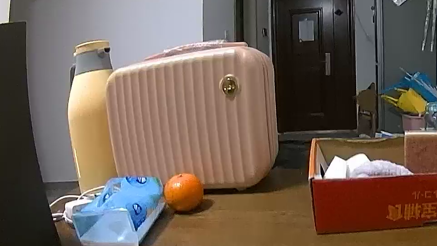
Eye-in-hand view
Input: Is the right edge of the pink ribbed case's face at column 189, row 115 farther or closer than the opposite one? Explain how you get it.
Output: Normal (right, down, forward): [-0.33, 0.16, -0.93]
Result: closer
